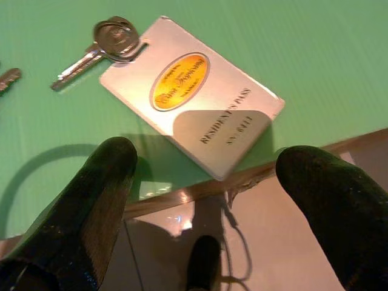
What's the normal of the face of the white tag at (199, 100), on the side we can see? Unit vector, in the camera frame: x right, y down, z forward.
x=-0.07, y=-0.31, z=-0.95
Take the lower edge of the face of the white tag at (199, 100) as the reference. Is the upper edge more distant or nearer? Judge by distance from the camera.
more distant
